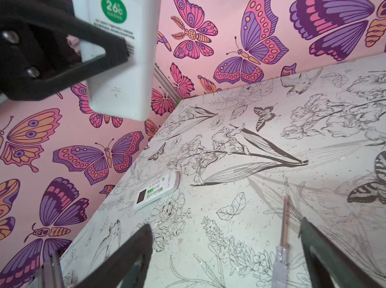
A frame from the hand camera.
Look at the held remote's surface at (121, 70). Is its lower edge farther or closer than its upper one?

farther

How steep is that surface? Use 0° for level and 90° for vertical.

89 degrees

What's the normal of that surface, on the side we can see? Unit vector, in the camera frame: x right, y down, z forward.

[-0.05, 0.67, -0.74]

